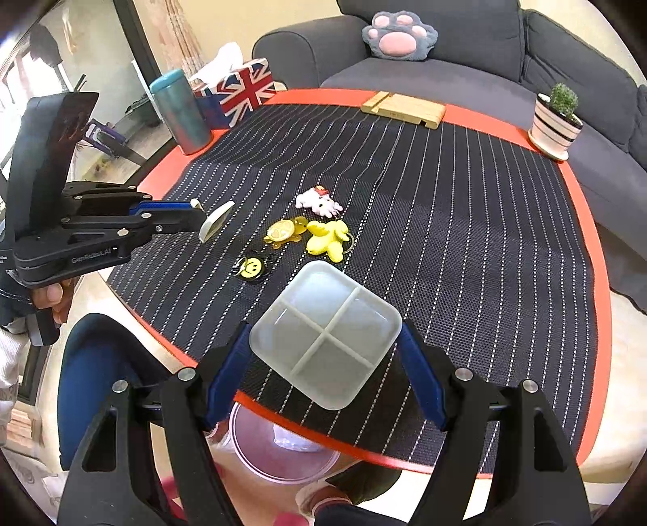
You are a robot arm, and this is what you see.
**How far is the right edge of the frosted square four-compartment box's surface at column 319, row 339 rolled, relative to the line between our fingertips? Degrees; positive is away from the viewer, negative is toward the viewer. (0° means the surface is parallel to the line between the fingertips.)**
-4

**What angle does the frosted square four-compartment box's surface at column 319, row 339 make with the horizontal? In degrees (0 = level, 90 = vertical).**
8°

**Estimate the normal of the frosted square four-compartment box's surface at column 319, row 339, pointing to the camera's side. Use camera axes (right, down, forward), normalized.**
x=-0.07, y=-0.42, z=-0.91

